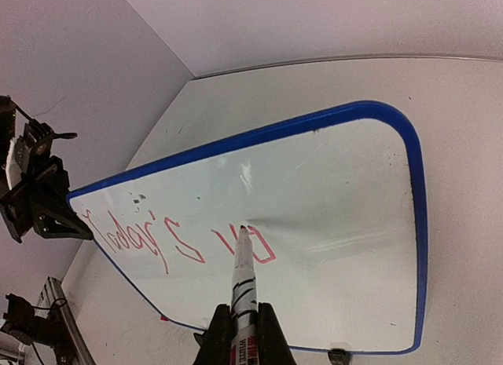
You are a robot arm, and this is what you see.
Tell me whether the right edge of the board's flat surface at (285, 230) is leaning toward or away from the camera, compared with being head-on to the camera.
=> toward
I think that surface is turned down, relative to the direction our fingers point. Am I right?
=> yes
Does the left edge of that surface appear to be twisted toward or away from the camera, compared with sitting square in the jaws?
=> away
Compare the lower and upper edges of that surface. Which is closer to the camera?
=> upper
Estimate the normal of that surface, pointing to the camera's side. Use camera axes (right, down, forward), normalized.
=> x=-0.37, y=0.56, z=-0.75
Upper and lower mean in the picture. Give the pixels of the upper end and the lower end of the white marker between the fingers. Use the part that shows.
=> (244, 226) and (244, 364)
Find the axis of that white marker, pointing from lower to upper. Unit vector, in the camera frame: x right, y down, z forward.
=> x=-0.02, y=-0.33, z=0.95
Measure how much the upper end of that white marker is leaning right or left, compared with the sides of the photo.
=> 0°
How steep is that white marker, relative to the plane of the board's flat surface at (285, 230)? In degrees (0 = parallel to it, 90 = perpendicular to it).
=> 61°
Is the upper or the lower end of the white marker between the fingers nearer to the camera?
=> lower
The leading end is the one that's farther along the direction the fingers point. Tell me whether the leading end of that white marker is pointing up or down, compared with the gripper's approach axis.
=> down
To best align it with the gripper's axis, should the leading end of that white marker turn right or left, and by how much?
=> 0°
